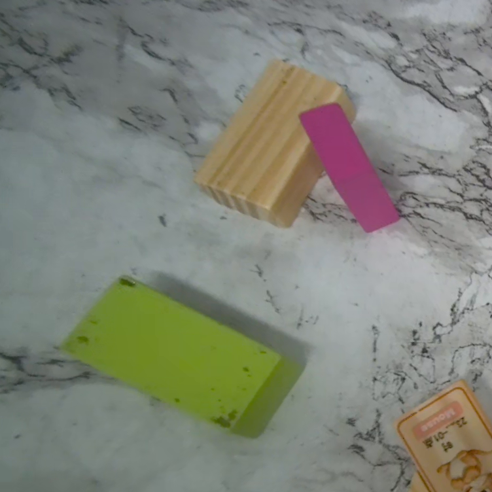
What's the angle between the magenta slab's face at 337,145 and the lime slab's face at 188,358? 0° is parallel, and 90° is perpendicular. 1 deg
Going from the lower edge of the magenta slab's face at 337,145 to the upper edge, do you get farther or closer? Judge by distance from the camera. farther
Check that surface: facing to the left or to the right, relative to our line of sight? to the left
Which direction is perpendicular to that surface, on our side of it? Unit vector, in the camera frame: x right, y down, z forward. (-0.49, -0.45, -0.75)
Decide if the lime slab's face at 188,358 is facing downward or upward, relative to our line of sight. upward
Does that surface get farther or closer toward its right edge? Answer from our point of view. closer
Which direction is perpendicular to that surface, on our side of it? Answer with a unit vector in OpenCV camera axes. (-0.47, -0.45, -0.76)
